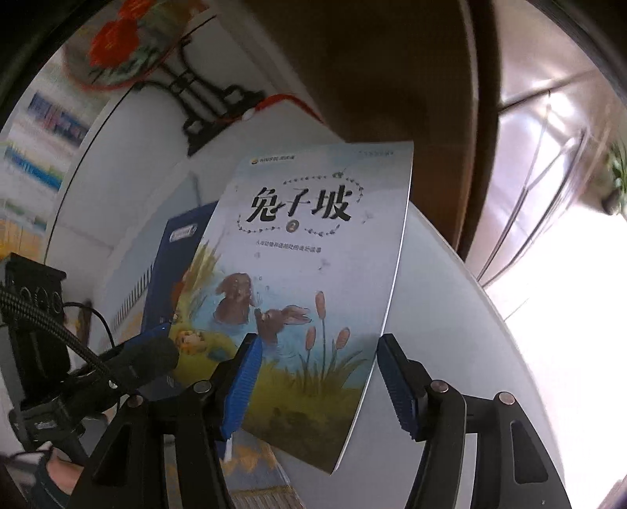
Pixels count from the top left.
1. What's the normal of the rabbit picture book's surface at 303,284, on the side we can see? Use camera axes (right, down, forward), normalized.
(-0.36, -0.37, -0.85)
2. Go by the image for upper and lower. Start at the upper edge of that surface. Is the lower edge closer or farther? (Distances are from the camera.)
Closer
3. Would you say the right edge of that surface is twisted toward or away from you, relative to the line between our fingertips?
Toward
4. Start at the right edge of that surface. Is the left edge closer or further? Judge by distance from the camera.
Further
